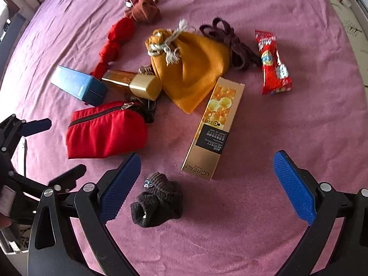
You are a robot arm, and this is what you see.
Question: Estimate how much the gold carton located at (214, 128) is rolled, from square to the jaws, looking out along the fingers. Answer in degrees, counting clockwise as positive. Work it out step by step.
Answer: Ends: upper (231, 79); lower (196, 176)
Axis, lower to upper (right, down, forward): x=0.36, y=-0.93, z=0.05
Fingers: x=0.13, y=-0.44, z=0.89
Result: 23

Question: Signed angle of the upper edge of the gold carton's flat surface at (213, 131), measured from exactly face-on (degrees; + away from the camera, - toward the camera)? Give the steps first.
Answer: Normal (right, down, forward): x=-0.22, y=-0.13, z=-0.97
Result: 10

